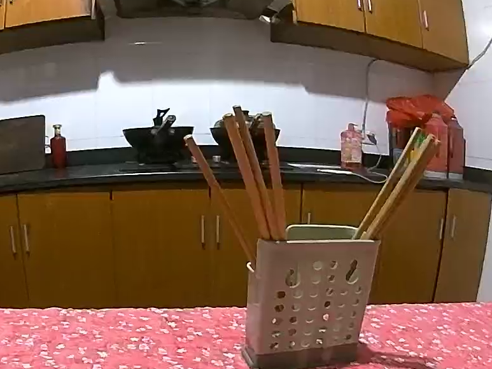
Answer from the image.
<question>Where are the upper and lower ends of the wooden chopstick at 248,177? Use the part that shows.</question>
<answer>227,114 and 267,240</answer>
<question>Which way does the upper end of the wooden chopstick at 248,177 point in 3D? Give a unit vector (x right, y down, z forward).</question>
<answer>x=-0.27, y=-0.89, z=-0.36</answer>
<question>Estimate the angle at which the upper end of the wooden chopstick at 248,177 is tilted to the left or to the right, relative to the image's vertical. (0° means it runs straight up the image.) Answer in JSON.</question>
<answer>{"direction": "left", "degrees": 18}</answer>
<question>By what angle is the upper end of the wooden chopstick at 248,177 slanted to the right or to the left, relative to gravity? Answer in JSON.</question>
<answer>{"direction": "left", "degrees": 18}</answer>
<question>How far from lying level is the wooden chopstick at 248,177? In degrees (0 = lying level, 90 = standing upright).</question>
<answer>66°</answer>
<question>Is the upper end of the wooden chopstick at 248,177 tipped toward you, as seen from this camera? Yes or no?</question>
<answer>yes</answer>
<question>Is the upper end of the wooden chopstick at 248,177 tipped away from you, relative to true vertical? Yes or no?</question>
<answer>no</answer>
